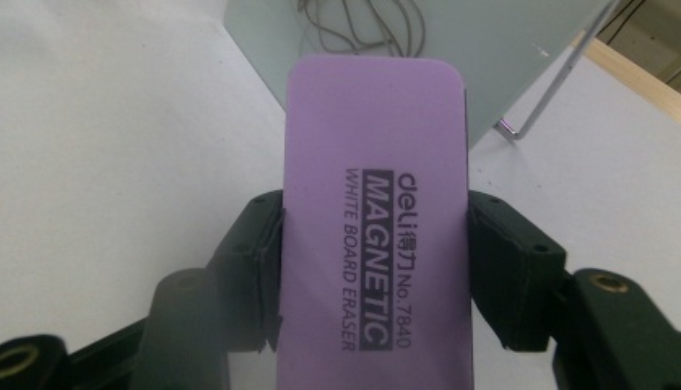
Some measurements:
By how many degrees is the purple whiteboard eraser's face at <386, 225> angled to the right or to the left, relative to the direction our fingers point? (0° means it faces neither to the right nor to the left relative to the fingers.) 1 deg right
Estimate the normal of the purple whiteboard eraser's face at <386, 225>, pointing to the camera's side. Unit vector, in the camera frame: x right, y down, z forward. (0.02, -0.11, -0.99)
